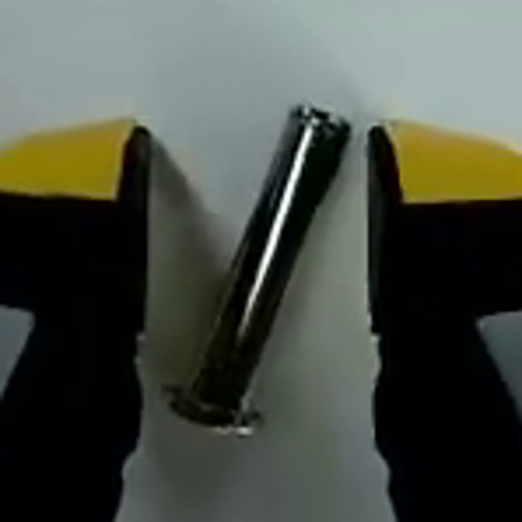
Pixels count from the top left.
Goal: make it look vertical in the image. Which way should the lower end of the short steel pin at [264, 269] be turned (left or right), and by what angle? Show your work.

Ends: lower [199, 425]; upper [323, 109]
Result: Turn it 21 degrees right.

